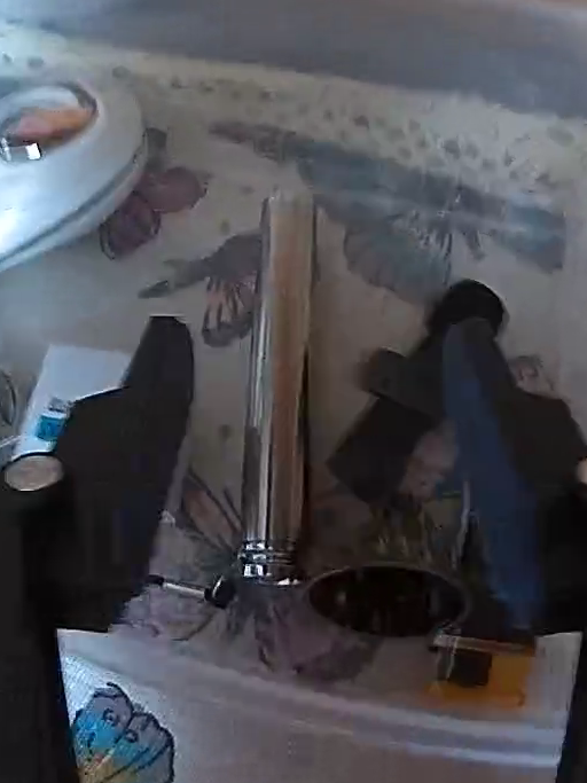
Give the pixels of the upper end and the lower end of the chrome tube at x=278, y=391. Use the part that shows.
x=289, y=193 and x=268, y=587
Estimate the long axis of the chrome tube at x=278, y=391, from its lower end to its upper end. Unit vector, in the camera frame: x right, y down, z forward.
[0.04, -0.90, 0.44]
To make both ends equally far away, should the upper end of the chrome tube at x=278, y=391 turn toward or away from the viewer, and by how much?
Turn it toward the viewer by 28°.
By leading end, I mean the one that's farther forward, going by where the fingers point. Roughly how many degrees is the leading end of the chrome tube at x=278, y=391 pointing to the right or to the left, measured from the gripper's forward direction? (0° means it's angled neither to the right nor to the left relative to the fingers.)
Right by 1°.
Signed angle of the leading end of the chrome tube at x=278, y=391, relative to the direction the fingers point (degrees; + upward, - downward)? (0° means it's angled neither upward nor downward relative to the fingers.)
31
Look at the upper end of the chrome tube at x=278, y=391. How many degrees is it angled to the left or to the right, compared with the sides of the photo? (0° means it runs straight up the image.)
Right by 3°.
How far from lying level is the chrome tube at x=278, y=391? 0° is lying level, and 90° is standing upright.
4°.
